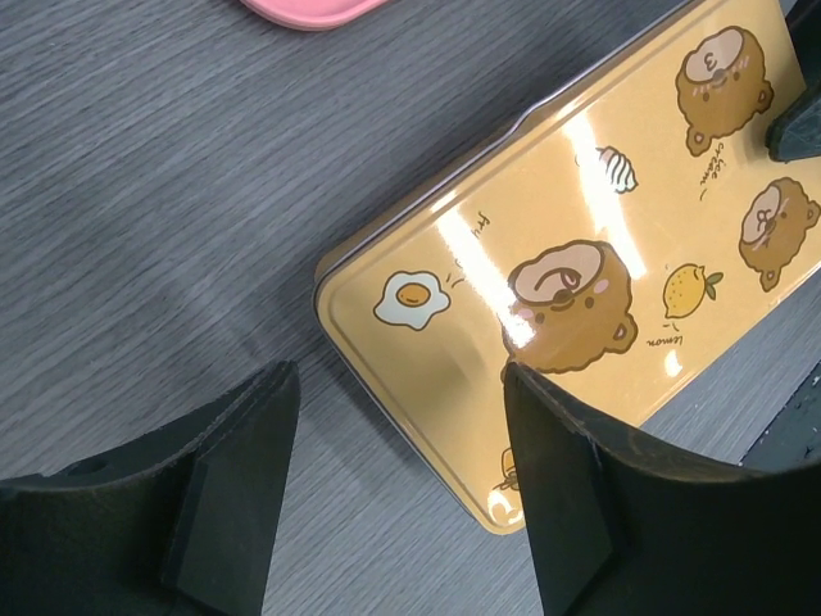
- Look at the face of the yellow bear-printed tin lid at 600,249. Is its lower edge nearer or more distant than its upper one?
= more distant
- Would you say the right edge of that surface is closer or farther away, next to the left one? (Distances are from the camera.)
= farther away
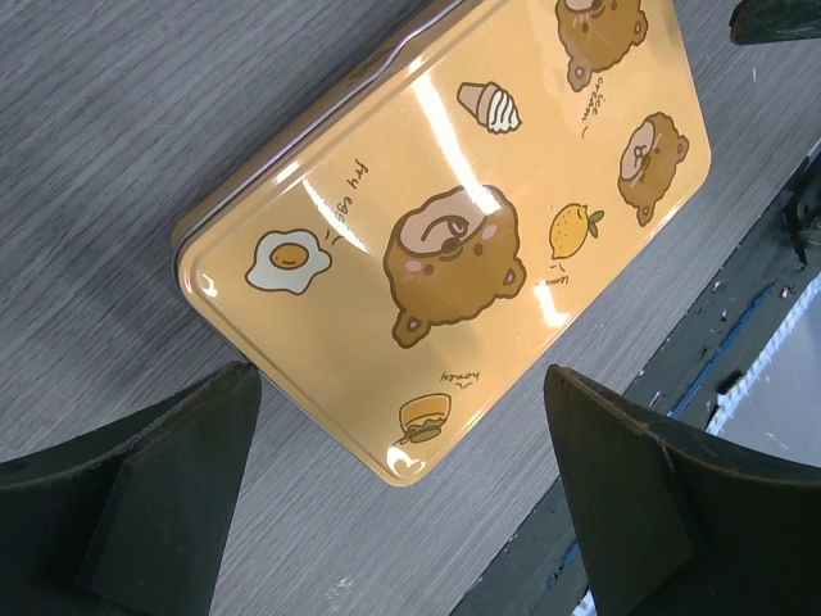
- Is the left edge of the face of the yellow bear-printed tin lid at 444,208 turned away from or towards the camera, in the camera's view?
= towards
